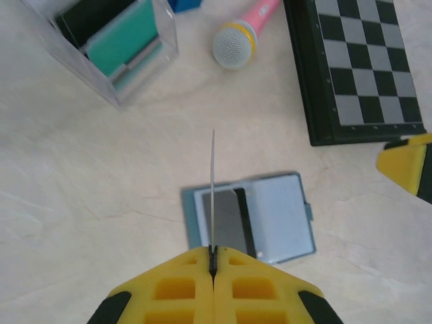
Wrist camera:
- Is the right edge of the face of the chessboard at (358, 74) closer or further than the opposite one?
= further
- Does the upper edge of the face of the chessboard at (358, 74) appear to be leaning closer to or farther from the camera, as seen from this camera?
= farther
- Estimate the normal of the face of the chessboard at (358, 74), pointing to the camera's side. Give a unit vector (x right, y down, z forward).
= (0.33, -0.18, -0.93)
